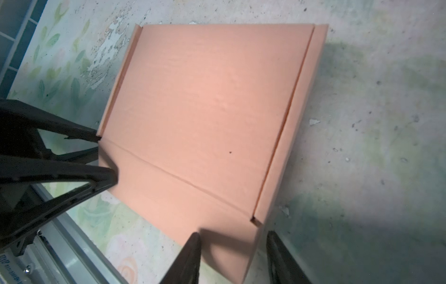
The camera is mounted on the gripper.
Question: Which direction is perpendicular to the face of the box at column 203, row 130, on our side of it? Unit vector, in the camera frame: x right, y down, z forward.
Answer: x=-0.43, y=-0.19, z=-0.88

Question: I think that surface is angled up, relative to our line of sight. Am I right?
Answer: yes

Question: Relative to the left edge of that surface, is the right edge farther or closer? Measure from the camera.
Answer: closer

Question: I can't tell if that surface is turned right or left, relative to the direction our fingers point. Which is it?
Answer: left

